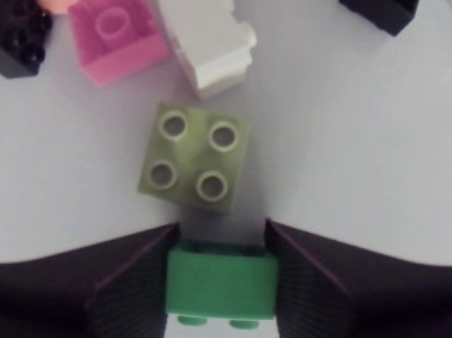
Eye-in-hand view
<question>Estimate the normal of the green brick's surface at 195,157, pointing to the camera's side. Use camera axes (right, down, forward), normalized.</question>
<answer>[0.02, -0.13, -0.99]</answer>
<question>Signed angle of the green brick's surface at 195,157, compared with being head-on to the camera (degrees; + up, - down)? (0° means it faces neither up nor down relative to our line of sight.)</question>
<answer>9</answer>
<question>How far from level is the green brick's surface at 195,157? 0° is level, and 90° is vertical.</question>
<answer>2 deg</answer>
